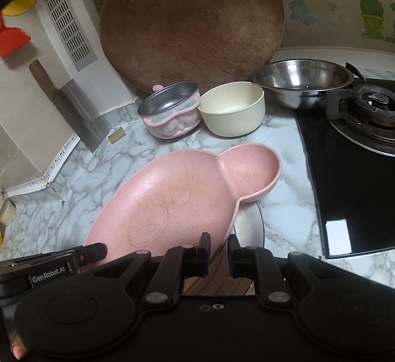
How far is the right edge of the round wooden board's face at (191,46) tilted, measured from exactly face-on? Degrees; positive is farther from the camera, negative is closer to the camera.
-6
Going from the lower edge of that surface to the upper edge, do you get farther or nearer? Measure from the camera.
Nearer.
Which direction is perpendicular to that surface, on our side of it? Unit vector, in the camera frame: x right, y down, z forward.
(-0.06, 0.79, -0.61)
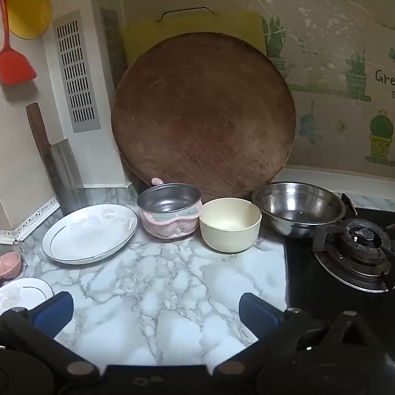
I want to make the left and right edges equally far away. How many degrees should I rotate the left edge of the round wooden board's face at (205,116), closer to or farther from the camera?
Turn it closer to the camera by 3 degrees.
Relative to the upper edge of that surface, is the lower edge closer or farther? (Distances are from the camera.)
Farther.
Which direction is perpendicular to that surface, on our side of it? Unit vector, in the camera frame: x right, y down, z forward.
(-0.09, 0.50, -0.86)
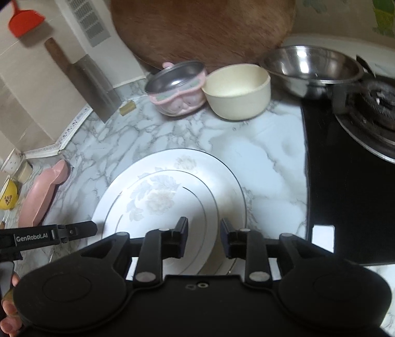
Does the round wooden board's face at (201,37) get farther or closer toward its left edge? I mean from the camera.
Farther.
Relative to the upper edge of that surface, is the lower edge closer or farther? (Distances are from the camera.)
Farther.
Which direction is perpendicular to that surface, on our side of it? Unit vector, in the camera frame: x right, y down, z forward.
(-0.17, 0.83, -0.53)
